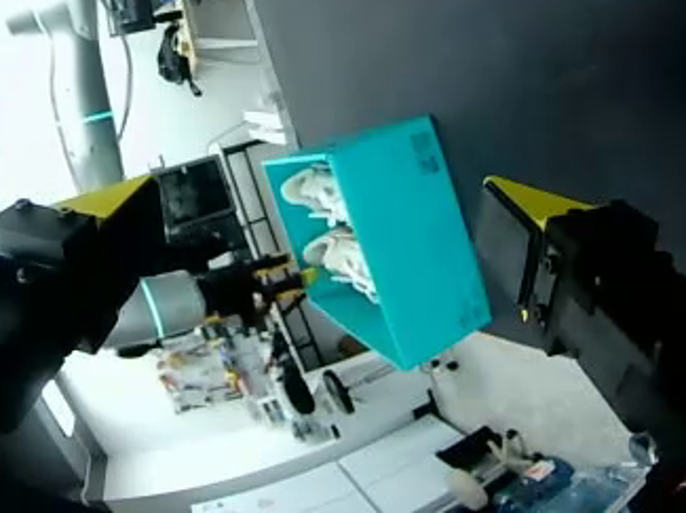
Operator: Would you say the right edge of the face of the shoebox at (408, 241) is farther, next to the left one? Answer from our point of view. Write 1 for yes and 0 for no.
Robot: 1
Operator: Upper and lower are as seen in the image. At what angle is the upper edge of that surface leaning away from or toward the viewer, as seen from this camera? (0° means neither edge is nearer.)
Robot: 8 deg toward the viewer
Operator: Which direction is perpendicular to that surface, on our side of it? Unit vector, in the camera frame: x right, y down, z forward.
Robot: (0.39, 0.16, -0.91)
